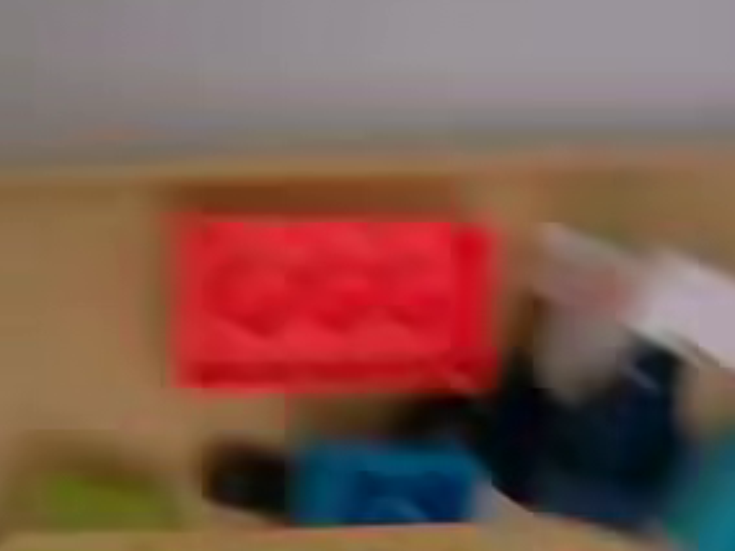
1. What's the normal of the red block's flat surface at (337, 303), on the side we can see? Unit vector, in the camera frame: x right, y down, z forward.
(0.41, 0.06, -0.91)
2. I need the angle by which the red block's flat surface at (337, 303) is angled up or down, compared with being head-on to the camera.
5° down
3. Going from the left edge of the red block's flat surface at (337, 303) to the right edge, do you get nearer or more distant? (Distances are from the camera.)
more distant
